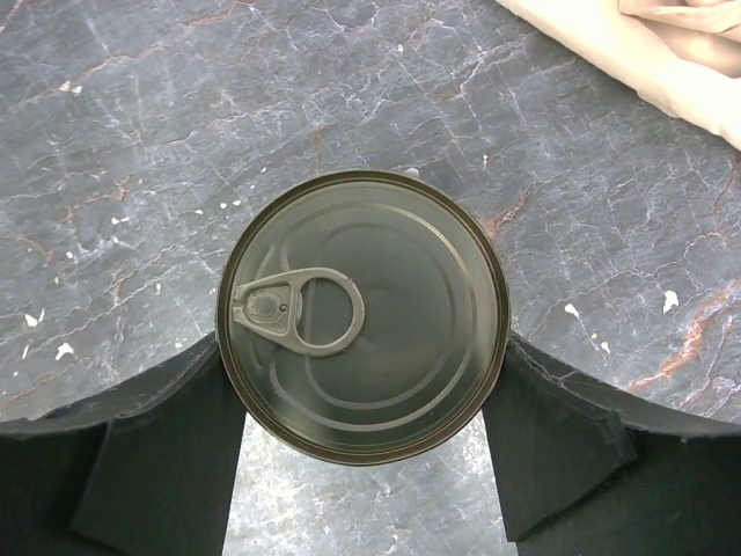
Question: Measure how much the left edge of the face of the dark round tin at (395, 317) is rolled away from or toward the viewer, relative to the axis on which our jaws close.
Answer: 0 degrees

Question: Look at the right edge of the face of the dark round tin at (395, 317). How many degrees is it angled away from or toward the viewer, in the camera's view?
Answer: away from the viewer by 3 degrees

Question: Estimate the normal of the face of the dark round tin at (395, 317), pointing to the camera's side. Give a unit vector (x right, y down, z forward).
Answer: x=0.00, y=-0.14, z=-0.99

